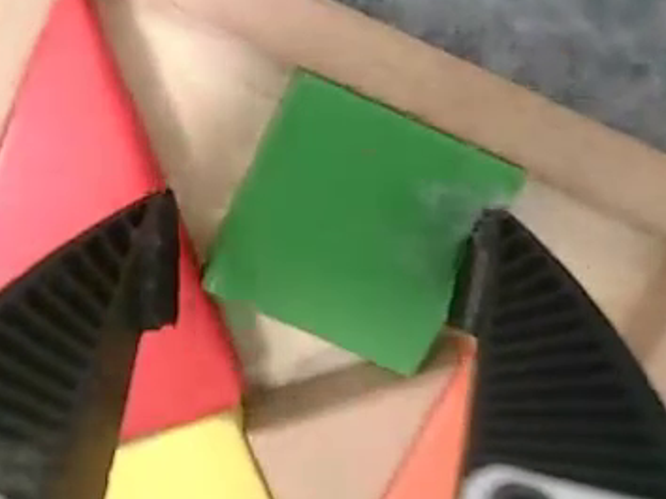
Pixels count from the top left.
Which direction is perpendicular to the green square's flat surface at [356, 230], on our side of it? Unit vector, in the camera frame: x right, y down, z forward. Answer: x=0.06, y=0.36, z=-0.93
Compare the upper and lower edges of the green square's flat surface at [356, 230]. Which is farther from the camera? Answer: Lower.
